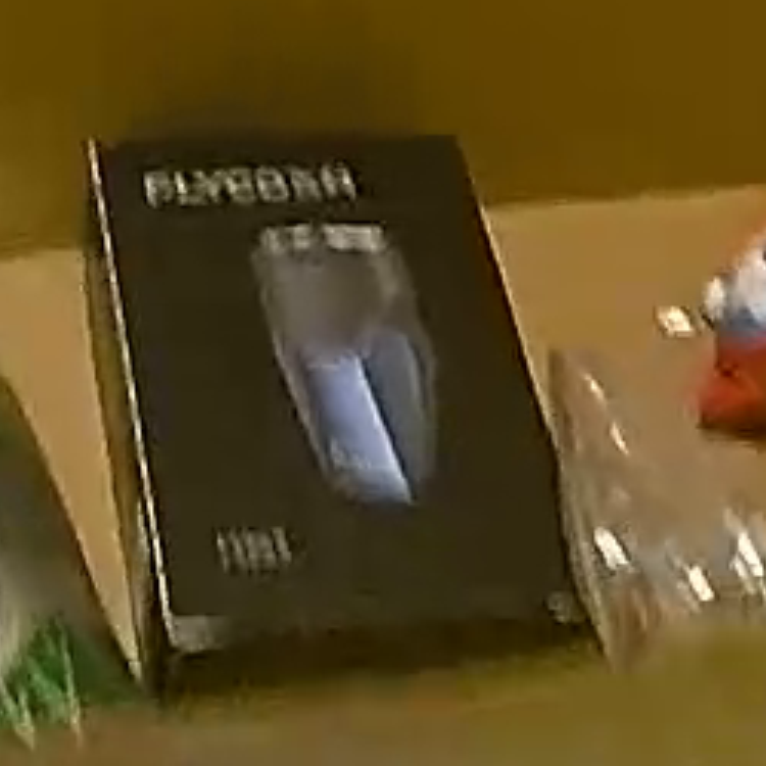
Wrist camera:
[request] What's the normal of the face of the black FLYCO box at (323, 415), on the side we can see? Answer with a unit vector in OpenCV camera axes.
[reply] (0.12, -0.66, -0.74)
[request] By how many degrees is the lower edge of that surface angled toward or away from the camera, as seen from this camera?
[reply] 41° toward
